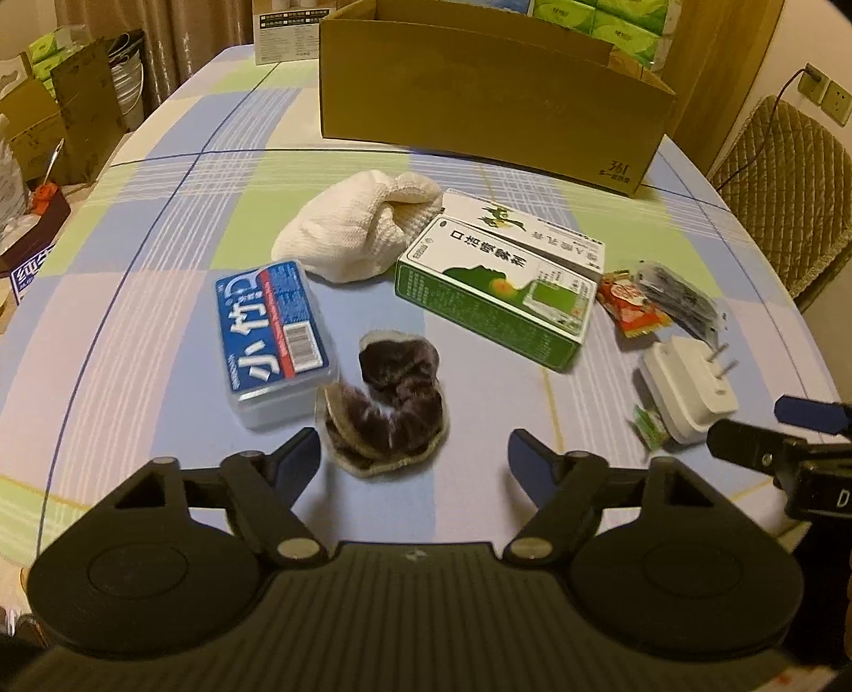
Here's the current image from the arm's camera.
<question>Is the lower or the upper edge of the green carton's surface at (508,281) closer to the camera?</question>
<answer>Lower.</answer>
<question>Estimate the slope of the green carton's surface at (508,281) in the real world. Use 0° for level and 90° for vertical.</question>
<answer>1°.</answer>
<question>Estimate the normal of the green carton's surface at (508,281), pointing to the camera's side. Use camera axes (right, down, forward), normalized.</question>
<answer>[0.12, -0.56, -0.82]</answer>
